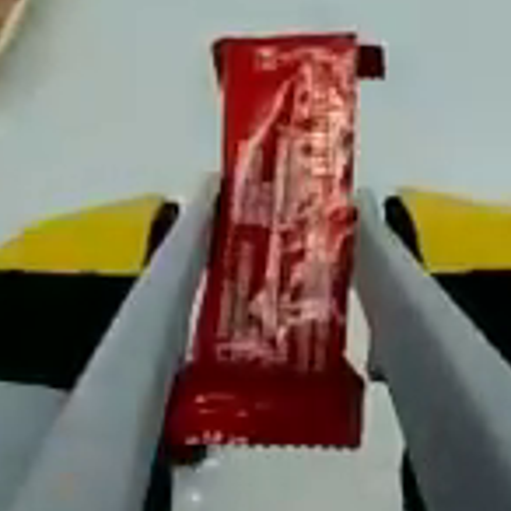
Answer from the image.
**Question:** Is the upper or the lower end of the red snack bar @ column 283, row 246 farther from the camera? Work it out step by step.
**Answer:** Ends: upper column 296, row 34; lower column 266, row 455
Axis, lower to upper (right, down, forward): [0.08, -0.97, 0.21]
Result: The upper end.

